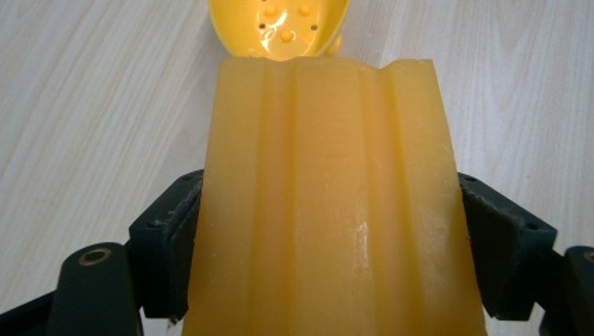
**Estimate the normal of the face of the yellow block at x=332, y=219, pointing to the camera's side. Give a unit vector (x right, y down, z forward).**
(-0.02, -0.33, -0.95)

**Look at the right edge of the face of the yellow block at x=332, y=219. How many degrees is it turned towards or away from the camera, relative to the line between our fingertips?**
Towards by 1°.

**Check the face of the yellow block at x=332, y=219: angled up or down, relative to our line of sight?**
Up.

